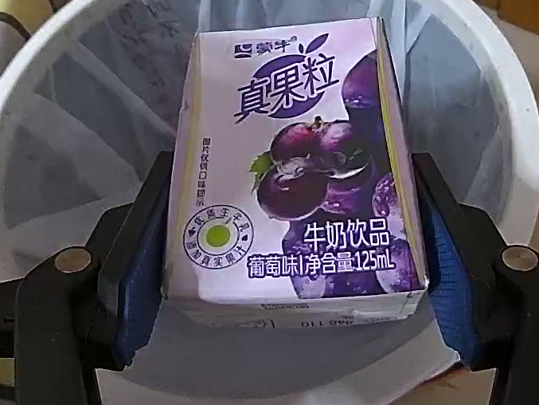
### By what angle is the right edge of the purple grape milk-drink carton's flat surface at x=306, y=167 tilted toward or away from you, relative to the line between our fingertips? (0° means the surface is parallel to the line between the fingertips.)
toward by 7 degrees

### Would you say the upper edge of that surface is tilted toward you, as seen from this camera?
no

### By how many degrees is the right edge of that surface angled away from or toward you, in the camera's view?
toward by 6 degrees

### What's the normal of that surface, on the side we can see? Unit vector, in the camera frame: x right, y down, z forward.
x=-0.15, y=-0.41, z=-0.90

